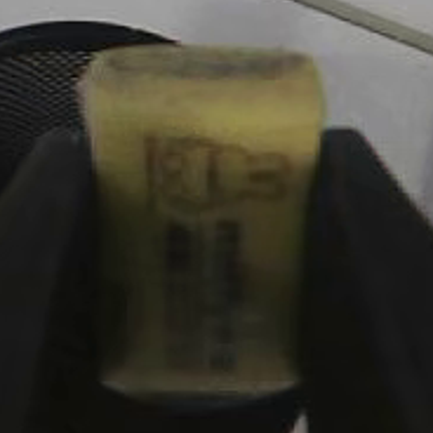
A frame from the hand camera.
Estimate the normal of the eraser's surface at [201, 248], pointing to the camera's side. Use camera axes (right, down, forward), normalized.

[0.03, 0.56, -0.83]

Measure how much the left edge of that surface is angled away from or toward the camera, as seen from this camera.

2° toward the camera

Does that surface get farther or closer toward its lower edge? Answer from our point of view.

Farther

